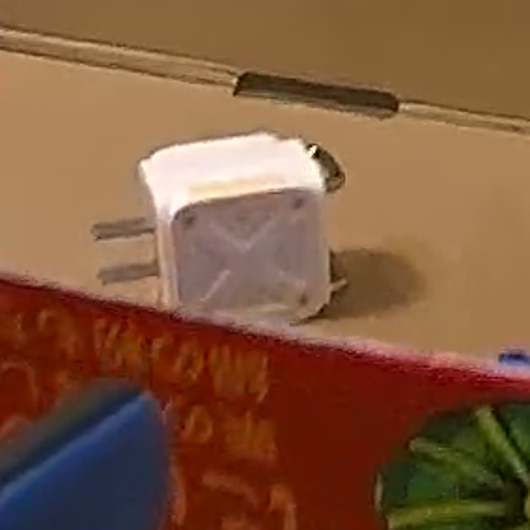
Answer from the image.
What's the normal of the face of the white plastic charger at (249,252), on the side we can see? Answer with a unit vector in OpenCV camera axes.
(0.28, 0.46, -0.84)
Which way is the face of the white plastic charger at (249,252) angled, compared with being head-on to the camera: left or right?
Right.
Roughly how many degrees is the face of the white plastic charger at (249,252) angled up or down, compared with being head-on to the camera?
Down by 28 deg.
